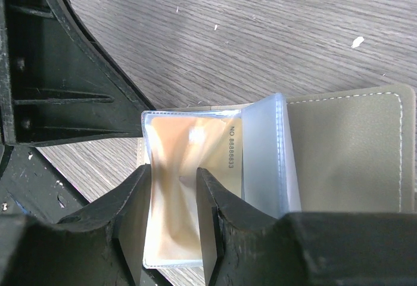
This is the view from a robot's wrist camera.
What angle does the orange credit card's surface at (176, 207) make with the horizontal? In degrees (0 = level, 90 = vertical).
32°
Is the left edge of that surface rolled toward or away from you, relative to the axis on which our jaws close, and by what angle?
toward by 2°
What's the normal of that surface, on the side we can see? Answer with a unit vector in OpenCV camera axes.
[0.16, 0.03, -0.99]
